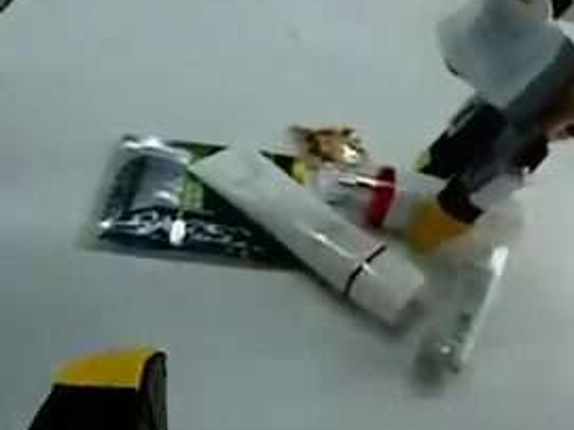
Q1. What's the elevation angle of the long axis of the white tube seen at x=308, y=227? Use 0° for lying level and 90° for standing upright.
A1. 4 deg

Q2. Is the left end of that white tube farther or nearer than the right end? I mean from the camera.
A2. farther

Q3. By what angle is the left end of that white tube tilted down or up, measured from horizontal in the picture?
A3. up by 38 deg

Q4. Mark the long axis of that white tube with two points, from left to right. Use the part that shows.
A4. x=207, y=144 and x=413, y=305

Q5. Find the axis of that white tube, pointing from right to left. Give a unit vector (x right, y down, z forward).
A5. (-0.68, -0.54, 0.50)

